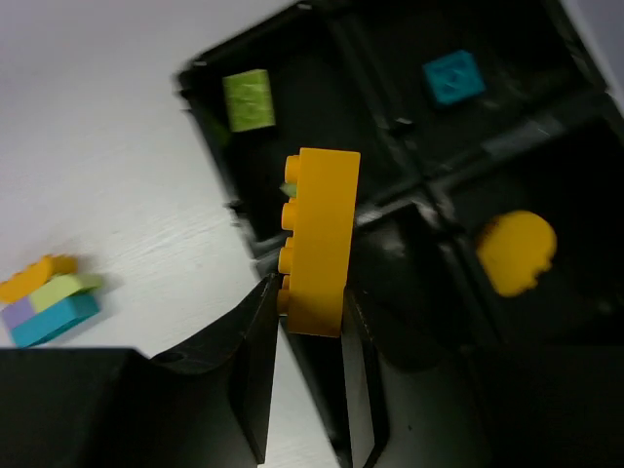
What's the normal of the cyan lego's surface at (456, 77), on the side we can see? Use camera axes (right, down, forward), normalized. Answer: (-0.19, 0.01, -0.98)
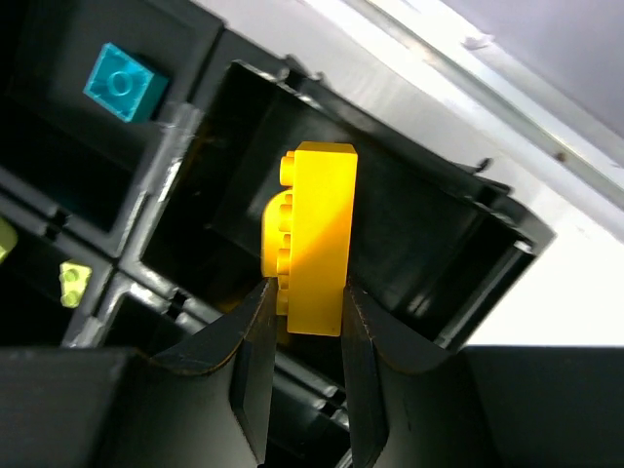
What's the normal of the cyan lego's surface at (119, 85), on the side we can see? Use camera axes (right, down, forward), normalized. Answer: (-0.13, 0.27, -0.95)
